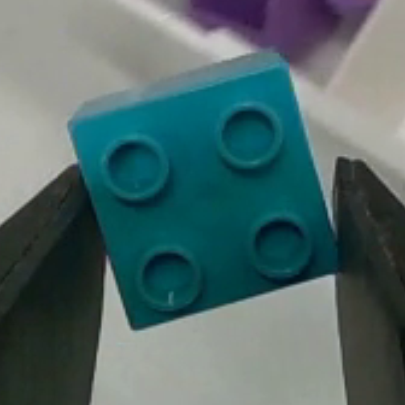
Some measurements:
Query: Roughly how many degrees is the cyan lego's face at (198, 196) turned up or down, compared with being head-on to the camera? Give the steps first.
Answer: Normal (right, down, forward): (0.02, 0.20, -0.98)
Result: down by 11°
